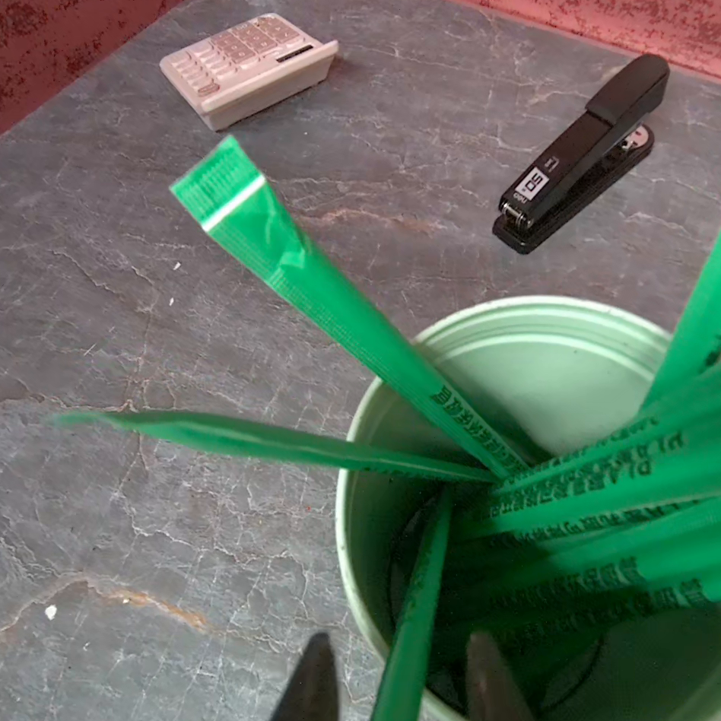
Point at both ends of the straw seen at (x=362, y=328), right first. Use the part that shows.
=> (x=519, y=475) and (x=188, y=166)
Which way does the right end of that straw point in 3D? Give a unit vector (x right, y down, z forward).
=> [0.62, 0.50, 0.61]
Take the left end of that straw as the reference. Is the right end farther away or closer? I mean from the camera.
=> Farther away
